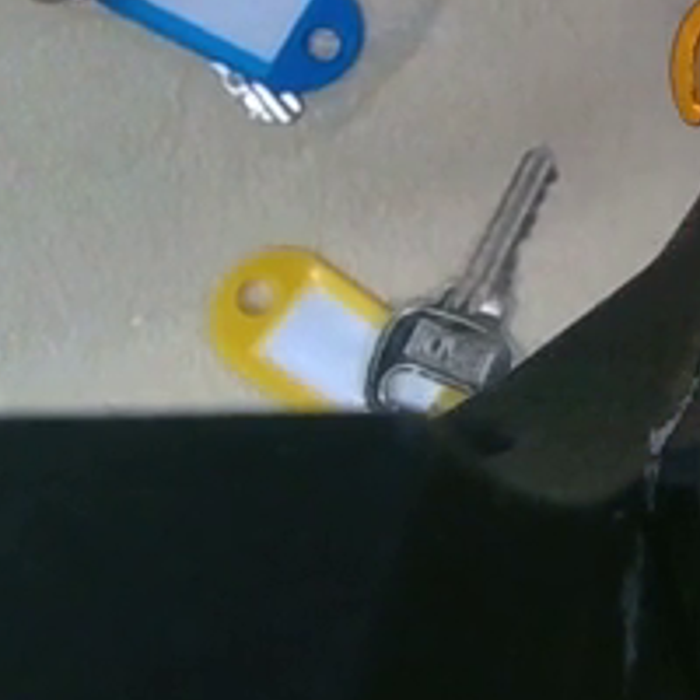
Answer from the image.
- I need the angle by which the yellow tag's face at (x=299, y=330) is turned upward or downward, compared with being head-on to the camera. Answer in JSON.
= {"direction": "down", "degrees": 4}
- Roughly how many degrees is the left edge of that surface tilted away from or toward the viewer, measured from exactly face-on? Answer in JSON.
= {"direction": "none", "degrees": 0}
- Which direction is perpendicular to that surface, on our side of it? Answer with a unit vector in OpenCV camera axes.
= [0.04, 0.08, -1.00]
